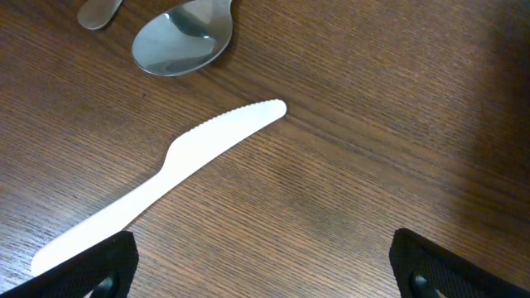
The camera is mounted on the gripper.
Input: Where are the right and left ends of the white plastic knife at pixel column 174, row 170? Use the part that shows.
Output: column 277, row 92 and column 34, row 276
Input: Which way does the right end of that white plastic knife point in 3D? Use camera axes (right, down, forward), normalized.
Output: [0.80, -0.60, 0.02]
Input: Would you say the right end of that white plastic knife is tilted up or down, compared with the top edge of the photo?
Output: Up.
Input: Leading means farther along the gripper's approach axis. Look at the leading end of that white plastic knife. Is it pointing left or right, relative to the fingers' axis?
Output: Right.
